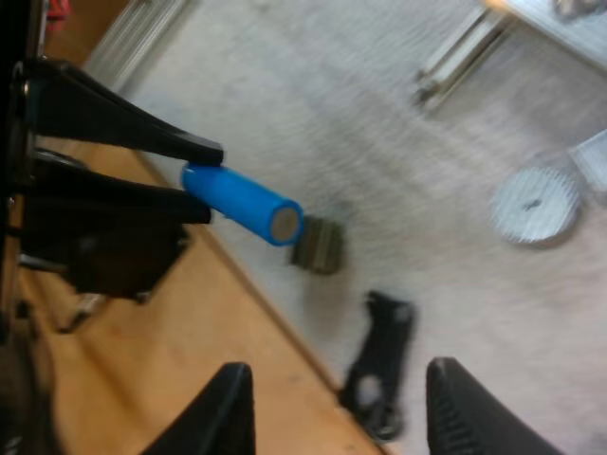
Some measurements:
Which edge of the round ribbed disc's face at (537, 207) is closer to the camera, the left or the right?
the right edge
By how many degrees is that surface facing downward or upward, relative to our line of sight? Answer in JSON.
{"direction": "up", "degrees": 17}
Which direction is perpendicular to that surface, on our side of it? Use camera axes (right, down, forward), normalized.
x=-0.54, y=-0.26, z=-0.80
